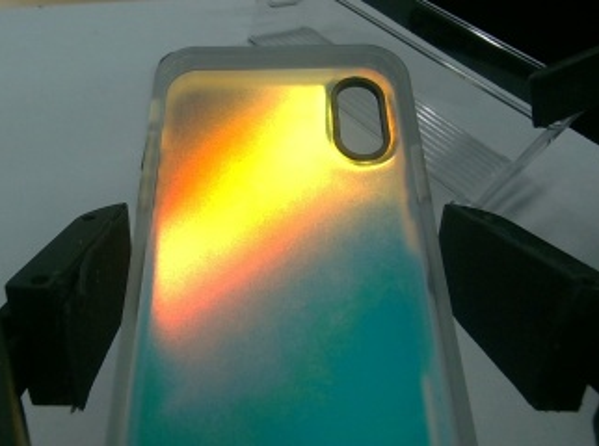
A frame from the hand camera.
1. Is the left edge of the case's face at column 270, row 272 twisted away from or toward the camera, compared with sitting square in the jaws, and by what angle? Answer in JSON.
{"direction": "away", "degrees": 1}
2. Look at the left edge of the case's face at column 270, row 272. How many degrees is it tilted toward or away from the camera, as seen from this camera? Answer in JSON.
{"direction": "toward", "degrees": 3}
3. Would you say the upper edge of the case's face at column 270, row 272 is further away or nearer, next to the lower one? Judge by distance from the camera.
further away
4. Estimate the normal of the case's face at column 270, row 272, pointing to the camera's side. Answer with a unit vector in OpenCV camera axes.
x=0.11, y=-0.43, z=-0.90
